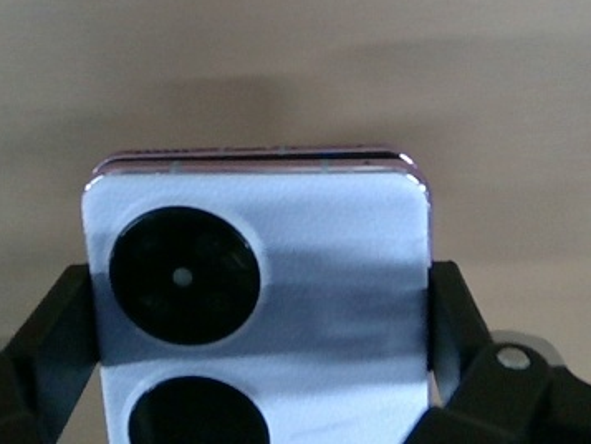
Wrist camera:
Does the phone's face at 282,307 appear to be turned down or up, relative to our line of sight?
Down

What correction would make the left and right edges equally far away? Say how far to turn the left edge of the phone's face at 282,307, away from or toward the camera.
Turn it toward the camera by 3 deg

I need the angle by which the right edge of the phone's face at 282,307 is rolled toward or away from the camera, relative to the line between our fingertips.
Toward by 1 deg

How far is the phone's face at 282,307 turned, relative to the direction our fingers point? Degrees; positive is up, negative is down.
-3

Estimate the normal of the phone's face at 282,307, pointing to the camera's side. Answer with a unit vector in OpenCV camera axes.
(-0.03, 0.42, -0.91)

